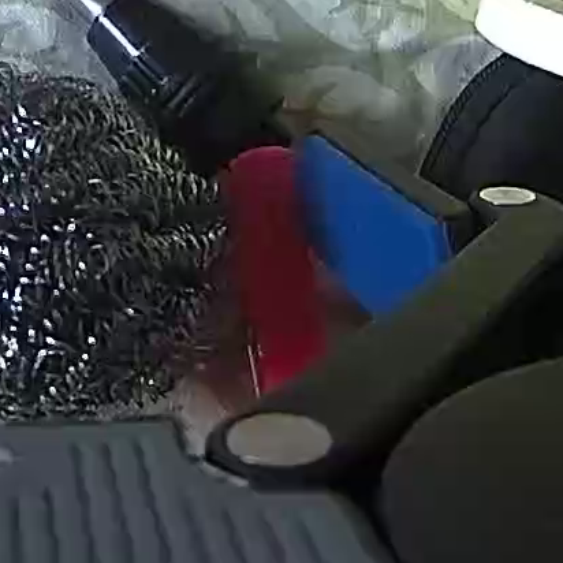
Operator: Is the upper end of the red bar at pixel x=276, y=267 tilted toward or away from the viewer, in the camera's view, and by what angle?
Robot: 6 degrees toward
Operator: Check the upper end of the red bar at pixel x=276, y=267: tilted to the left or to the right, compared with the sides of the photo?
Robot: left
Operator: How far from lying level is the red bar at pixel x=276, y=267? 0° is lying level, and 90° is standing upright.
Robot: 7 degrees
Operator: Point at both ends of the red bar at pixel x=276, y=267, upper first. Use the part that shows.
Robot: x=253, y=148 and x=297, y=386
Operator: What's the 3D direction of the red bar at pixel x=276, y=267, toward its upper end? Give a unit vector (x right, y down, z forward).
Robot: x=-0.20, y=-0.97, z=-0.12
